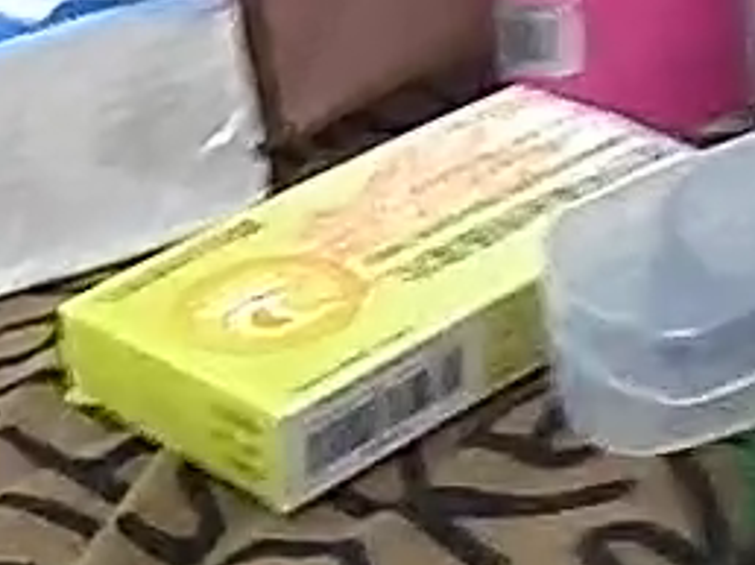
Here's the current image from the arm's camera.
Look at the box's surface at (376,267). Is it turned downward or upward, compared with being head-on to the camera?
up
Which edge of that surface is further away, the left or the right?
left
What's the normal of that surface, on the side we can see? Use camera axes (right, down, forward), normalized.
(-0.09, -0.87, -0.49)
